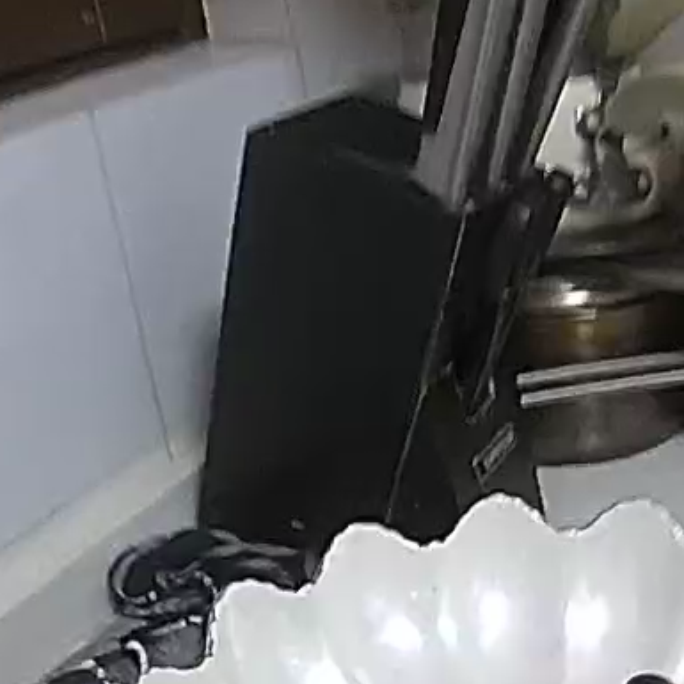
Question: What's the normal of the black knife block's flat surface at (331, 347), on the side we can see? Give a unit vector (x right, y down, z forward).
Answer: [-0.52, 0.35, -0.78]

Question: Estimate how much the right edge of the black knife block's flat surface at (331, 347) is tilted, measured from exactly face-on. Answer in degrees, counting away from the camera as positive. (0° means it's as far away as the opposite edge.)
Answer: -34

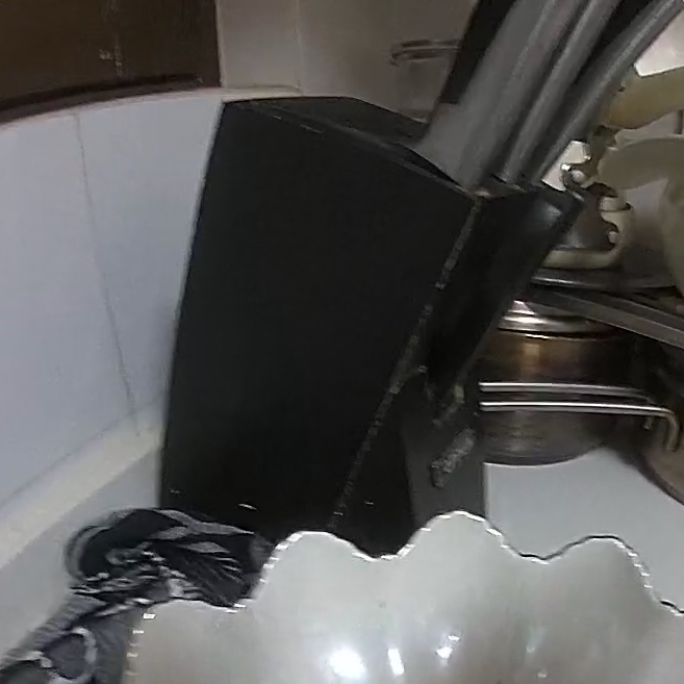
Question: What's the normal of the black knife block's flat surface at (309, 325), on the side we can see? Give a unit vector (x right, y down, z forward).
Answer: [-0.53, 0.29, -0.80]

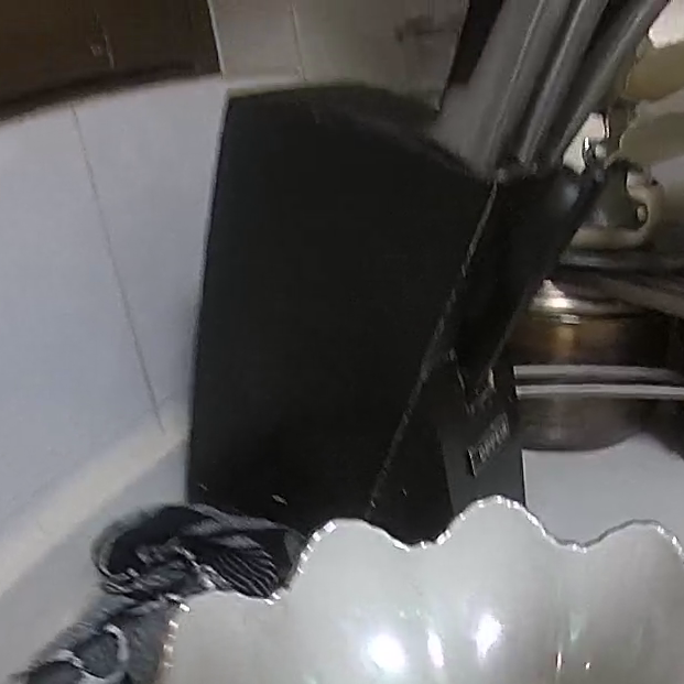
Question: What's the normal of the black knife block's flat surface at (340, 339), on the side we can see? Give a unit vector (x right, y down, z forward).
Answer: [-0.54, 0.33, -0.77]

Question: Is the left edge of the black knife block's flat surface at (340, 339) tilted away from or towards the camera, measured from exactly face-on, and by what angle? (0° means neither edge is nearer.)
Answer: away by 35 degrees

